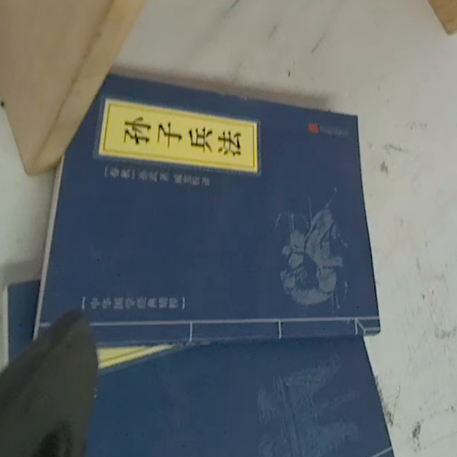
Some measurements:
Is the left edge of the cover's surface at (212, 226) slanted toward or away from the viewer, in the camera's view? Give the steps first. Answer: Normal (right, down, forward): (0.37, -0.28, -0.88)
Result: Toward
